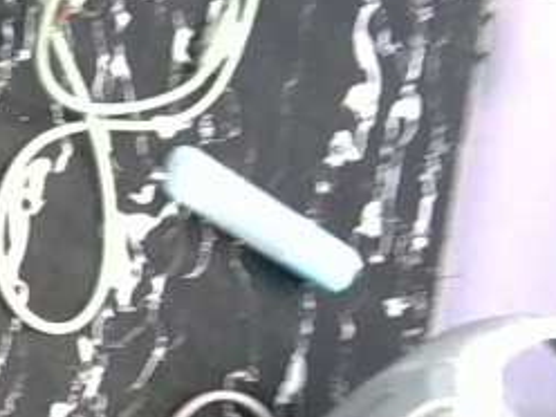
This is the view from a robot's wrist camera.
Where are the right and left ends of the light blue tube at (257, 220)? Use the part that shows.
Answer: (353, 280) and (165, 161)
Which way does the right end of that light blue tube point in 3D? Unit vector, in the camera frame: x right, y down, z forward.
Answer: x=0.61, y=0.43, z=0.66
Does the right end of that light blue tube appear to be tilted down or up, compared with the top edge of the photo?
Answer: down
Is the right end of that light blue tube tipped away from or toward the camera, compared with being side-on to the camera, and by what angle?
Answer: away by 42°
